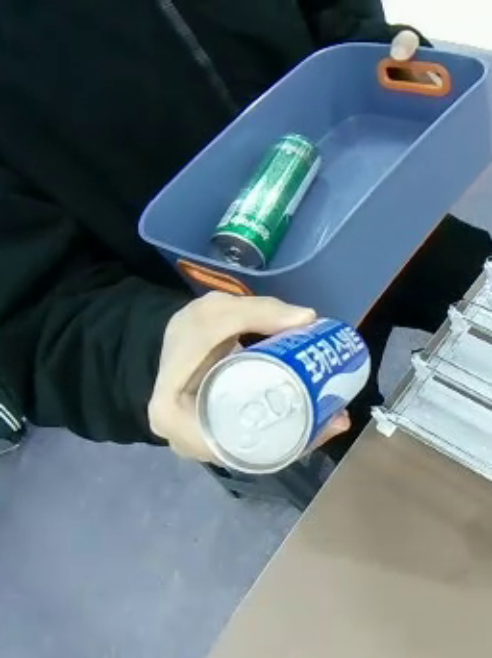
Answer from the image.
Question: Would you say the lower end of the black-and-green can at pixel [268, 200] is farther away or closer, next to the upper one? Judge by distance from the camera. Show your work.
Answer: Ends: lower [232, 263]; upper [307, 138]
Axis, upper to lower (right, down, forward): [-0.39, 0.80, -0.45]
Result: closer

